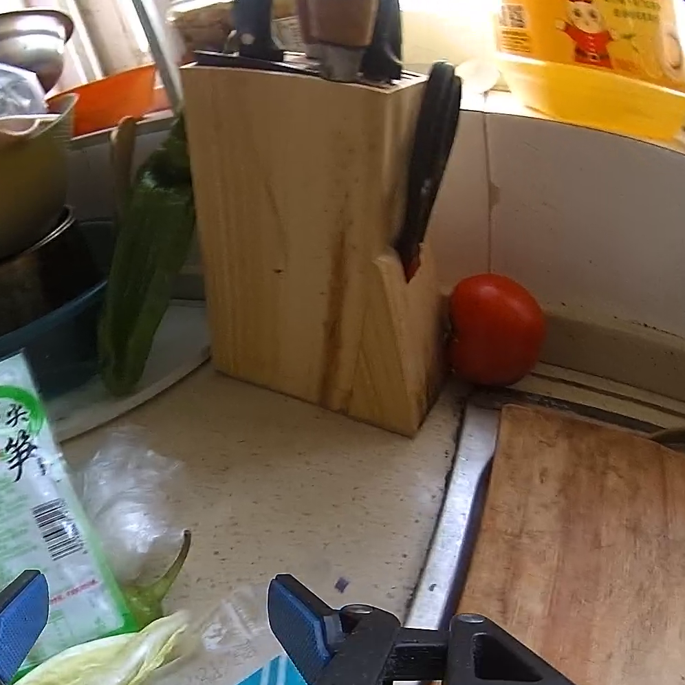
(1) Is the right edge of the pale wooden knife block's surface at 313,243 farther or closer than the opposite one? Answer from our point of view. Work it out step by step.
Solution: Normal (right, down, forward): x=-0.45, y=0.53, z=-0.72
Result: closer
